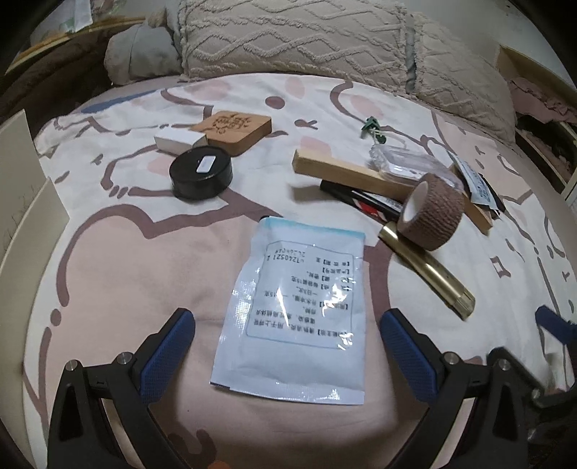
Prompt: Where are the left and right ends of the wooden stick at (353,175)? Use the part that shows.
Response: (293,158) and (412,197)

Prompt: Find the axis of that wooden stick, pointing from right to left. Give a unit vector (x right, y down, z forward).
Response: (-0.96, -0.18, -0.20)

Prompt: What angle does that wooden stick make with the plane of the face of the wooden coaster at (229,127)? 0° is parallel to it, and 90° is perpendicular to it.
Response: 15 deg

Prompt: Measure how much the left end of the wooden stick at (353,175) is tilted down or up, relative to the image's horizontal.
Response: 18 deg up

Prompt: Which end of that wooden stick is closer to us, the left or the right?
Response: left

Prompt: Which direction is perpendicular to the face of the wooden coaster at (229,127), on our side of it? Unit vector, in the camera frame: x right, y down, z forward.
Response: (0.01, -0.60, -0.80)

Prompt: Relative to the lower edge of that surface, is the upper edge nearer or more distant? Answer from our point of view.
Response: more distant

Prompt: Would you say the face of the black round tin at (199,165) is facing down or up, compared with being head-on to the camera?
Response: up

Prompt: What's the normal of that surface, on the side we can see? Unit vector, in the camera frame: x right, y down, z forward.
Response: (0.09, -0.58, -0.81)

